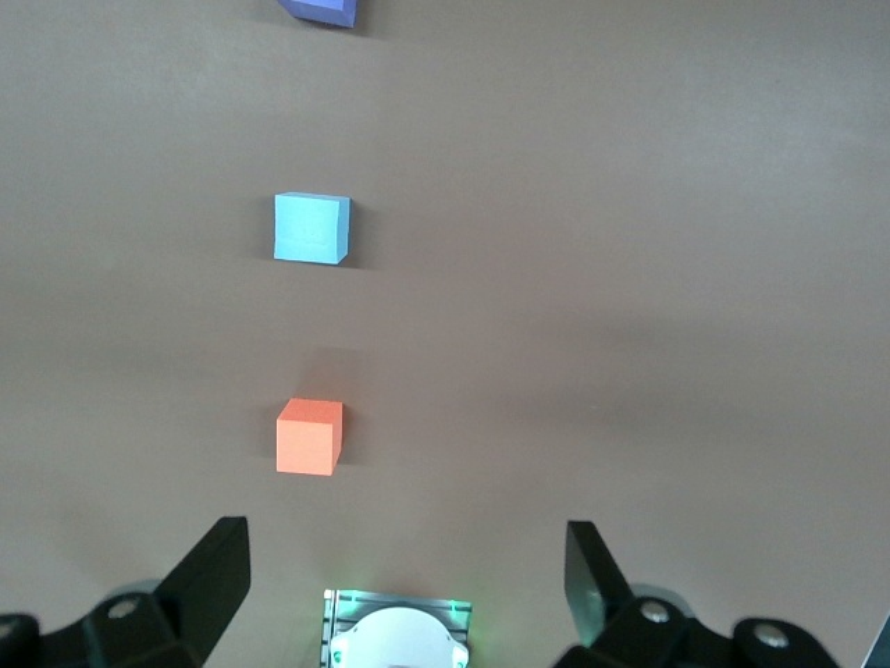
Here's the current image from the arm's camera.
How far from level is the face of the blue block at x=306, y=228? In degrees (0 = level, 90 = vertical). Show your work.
Normal (right, down, forward): x=0.02, y=0.27, z=-0.96
Up: x=0.01, y=0.29, z=-0.96
Result: 1°
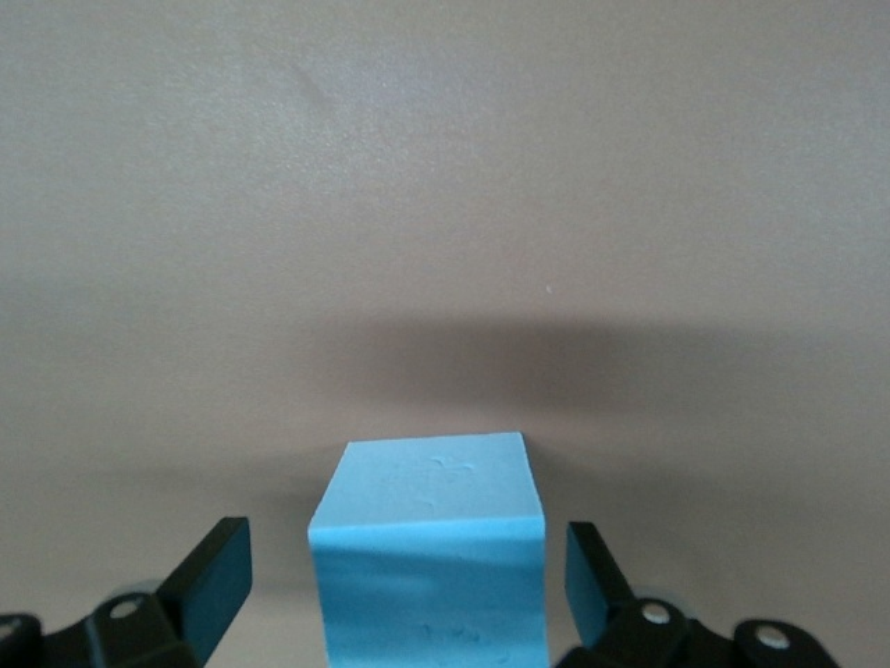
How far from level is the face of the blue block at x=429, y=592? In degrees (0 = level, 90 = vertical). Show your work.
Normal (right, down, forward): x=0.00, y=0.14, z=-0.99
Up: x=-0.01, y=0.16, z=-0.99
Result: 1°
